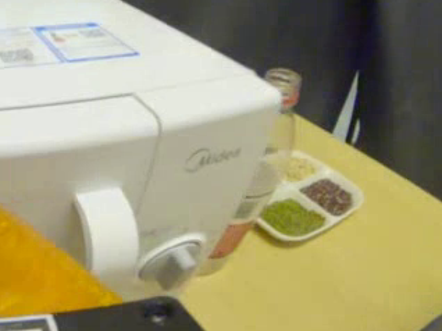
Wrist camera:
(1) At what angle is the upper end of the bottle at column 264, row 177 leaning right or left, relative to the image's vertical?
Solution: 24 degrees right
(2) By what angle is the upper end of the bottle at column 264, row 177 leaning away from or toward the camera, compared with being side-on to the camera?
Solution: 33 degrees toward the camera
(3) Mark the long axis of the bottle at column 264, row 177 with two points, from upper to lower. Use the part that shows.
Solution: column 301, row 71 and column 209, row 277
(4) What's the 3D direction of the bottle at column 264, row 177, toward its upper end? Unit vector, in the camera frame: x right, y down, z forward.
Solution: [0.25, -0.82, -0.51]
